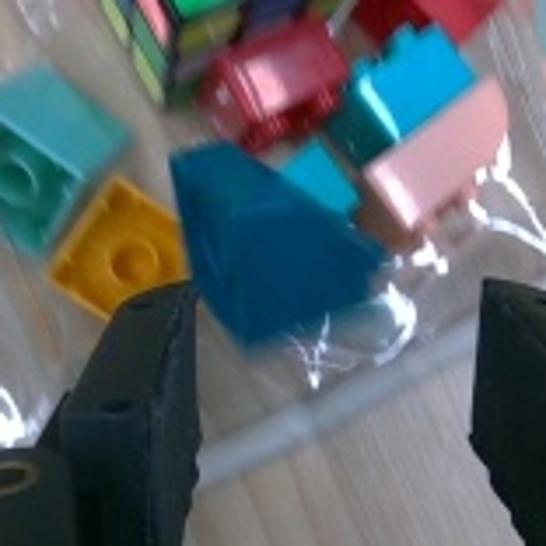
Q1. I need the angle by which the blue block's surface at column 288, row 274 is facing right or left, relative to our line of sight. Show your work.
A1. Normal (right, down, forward): (0.30, 0.37, -0.88)
Result: 20° right

